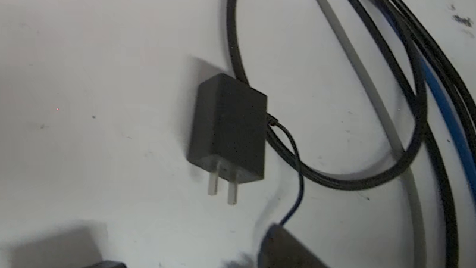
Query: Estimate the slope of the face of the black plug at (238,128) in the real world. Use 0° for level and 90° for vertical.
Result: 0 degrees
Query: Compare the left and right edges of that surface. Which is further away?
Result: the right edge
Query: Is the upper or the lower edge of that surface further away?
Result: the upper edge
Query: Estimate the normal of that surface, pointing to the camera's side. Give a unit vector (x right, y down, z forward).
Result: (0.63, -0.24, -0.74)
